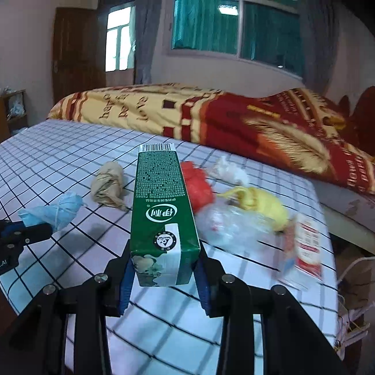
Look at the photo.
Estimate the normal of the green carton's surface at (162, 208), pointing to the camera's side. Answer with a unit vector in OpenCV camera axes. x=0.07, y=-0.78, z=-0.62
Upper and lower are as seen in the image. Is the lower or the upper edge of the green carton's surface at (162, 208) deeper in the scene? upper
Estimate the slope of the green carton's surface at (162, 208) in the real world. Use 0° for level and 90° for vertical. 4°
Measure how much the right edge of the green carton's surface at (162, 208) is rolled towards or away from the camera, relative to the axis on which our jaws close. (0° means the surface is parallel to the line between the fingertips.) 1° towards
